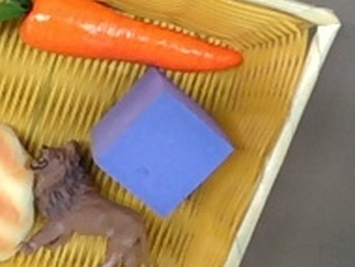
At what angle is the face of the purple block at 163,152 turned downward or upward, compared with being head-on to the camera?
downward by 17 deg
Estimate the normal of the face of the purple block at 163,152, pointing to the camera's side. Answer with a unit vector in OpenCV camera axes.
[0.09, 0.27, -0.96]
